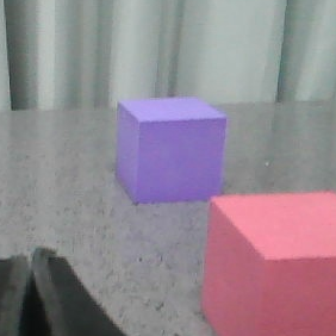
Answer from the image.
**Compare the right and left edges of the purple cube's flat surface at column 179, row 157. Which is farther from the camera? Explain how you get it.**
Normal (right, down, forward): x=0.32, y=0.34, z=-0.89
Result: right

